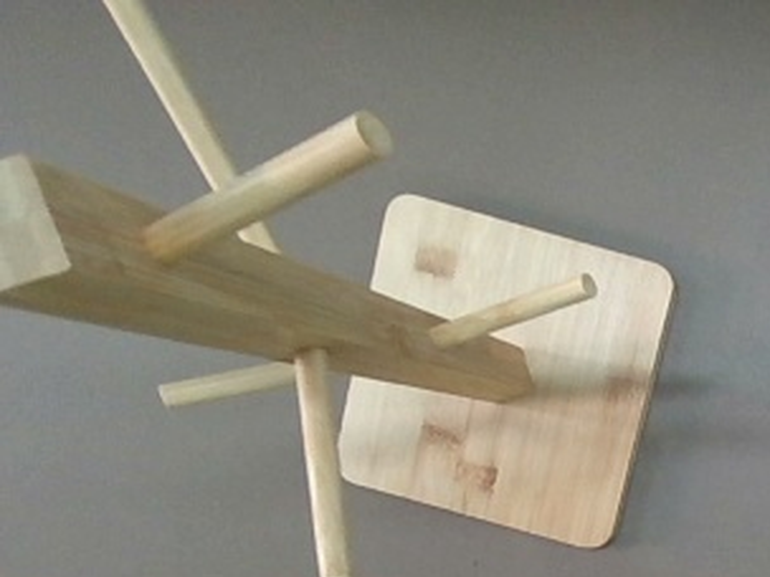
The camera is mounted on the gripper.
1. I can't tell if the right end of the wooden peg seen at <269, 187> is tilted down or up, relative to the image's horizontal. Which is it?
up
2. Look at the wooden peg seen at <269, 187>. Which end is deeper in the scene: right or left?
left
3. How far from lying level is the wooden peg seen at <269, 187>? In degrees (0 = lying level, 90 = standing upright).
25°
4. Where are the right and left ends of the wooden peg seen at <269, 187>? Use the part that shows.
<383, 127> and <149, 251>
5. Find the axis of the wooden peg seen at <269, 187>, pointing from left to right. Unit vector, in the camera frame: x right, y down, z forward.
(0.64, -0.31, -0.71)
